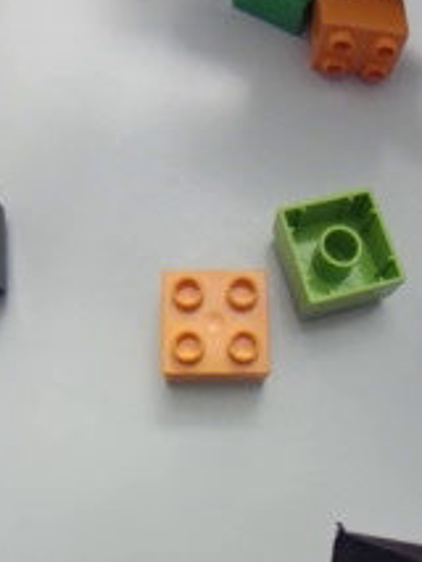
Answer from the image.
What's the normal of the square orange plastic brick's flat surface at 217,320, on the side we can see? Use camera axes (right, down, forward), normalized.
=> x=-0.01, y=-0.25, z=-0.97
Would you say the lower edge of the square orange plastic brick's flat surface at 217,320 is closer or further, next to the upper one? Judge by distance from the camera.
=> closer
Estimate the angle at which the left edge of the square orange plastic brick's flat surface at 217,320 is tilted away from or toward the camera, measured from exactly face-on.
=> 0 degrees
